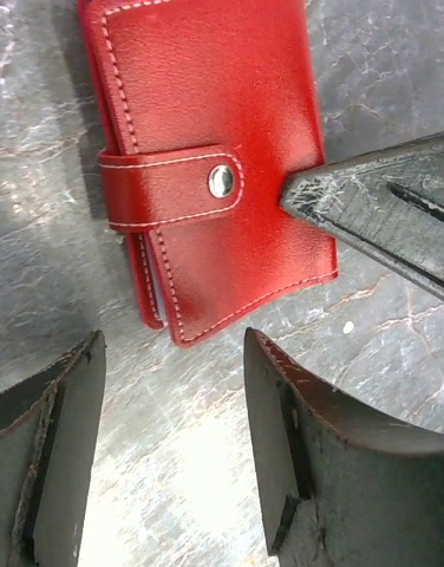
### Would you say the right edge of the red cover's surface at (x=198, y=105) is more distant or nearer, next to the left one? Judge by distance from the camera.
More distant.

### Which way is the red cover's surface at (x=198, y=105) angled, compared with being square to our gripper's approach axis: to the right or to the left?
Right.

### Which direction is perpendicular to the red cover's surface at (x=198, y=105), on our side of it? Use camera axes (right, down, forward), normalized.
(0.62, 0.25, -0.74)

